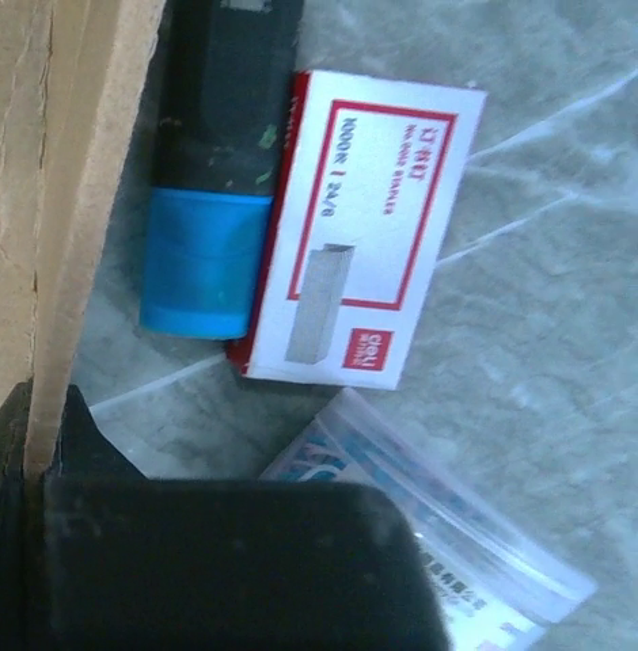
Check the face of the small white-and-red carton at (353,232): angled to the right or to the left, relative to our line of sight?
to the right

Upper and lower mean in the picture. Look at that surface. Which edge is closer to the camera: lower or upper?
the upper edge

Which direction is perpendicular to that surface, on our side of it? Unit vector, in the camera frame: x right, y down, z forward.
(0.39, 0.32, -0.86)

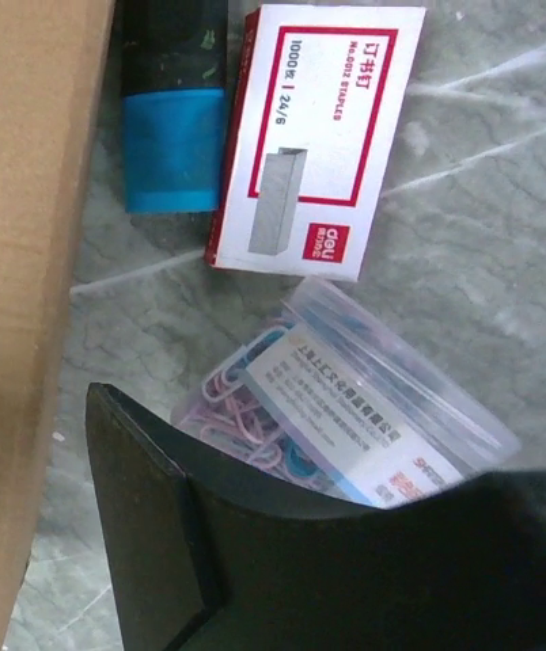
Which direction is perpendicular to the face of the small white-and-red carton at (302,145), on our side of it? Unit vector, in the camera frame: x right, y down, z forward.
(0.20, 0.25, -0.95)

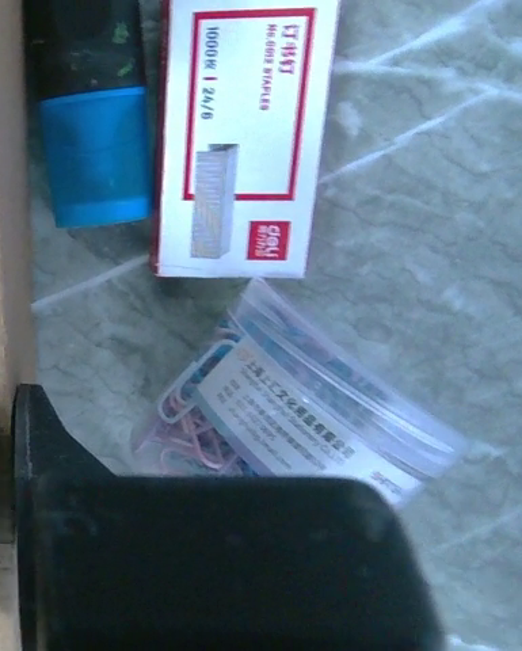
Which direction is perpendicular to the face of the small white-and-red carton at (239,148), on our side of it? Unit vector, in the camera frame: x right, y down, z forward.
(0.23, 0.32, -0.92)

